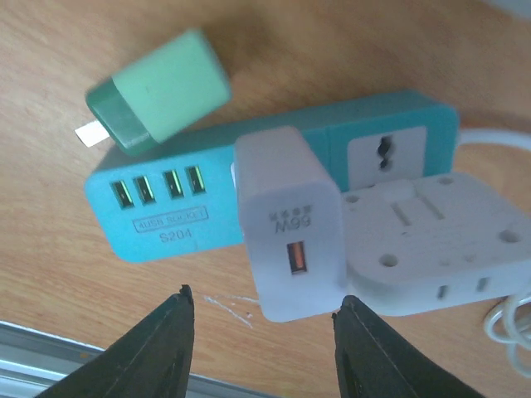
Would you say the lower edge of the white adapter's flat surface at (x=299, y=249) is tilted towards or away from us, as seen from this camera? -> Away.
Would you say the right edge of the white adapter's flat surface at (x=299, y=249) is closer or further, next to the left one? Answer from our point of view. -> Further.
